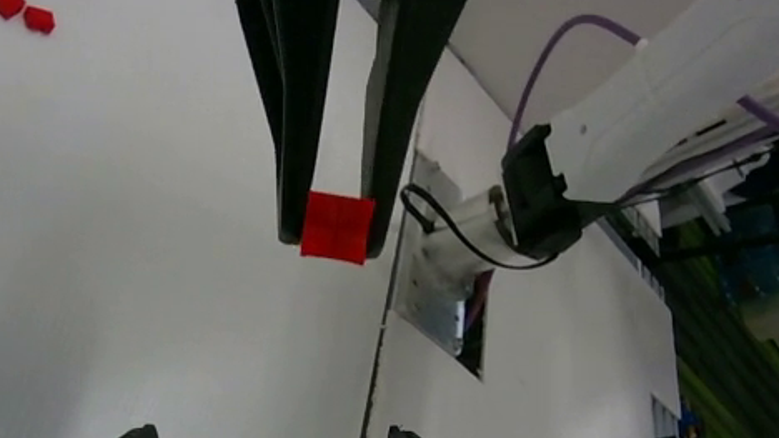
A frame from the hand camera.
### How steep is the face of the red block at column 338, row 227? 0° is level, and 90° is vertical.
45°

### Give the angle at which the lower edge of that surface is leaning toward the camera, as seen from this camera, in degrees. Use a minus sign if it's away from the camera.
4

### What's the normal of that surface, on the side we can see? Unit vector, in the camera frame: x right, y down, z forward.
(0.20, -0.07, -0.98)

